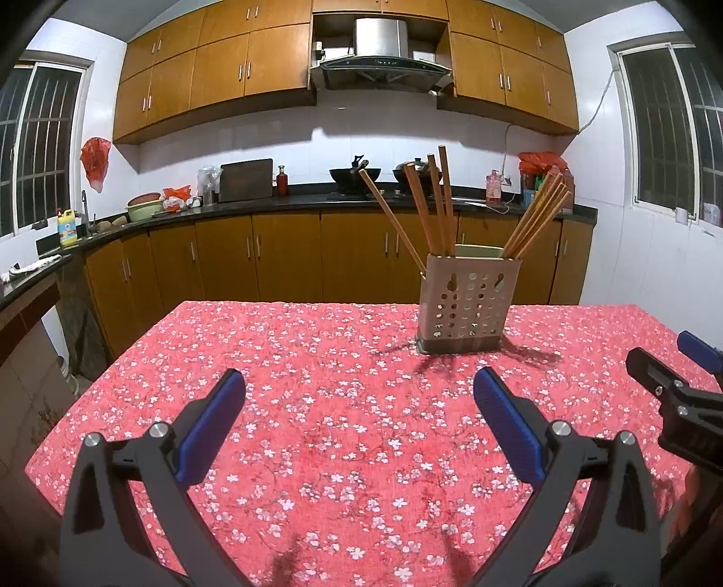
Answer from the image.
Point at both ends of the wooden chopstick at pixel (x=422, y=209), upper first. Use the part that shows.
(x=408, y=163) and (x=434, y=256)
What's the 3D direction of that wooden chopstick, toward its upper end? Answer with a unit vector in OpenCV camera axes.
x=-0.35, y=-0.63, z=-0.69
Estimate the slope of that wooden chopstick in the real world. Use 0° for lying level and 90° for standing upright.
58°
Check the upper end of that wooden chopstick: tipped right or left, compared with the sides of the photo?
left
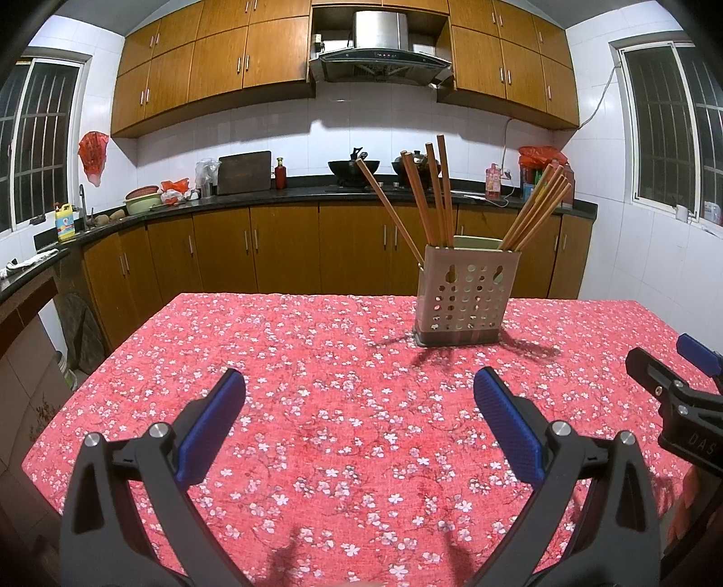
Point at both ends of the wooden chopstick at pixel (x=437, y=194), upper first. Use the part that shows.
(x=428, y=142) and (x=444, y=246)
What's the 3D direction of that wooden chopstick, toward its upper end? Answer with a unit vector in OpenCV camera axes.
x=-0.26, y=-0.73, z=-0.63
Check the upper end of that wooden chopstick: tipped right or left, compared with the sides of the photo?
left
